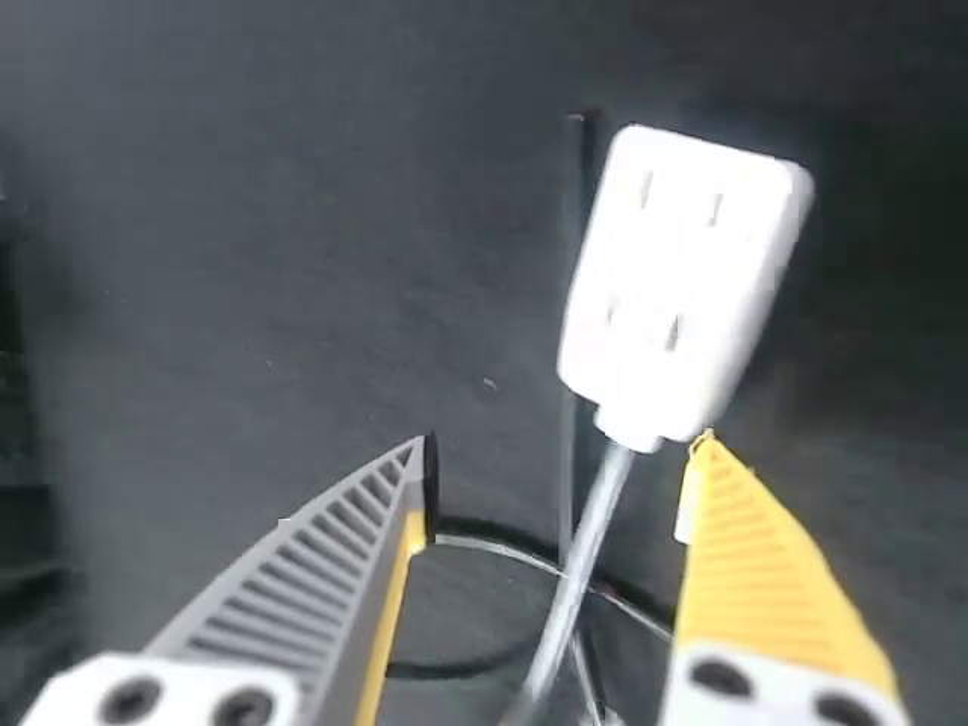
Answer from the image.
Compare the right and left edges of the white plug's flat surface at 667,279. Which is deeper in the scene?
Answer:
Left
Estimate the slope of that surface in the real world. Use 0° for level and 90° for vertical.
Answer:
2 degrees
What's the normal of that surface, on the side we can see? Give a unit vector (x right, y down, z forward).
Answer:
(-0.61, 0.19, -0.77)
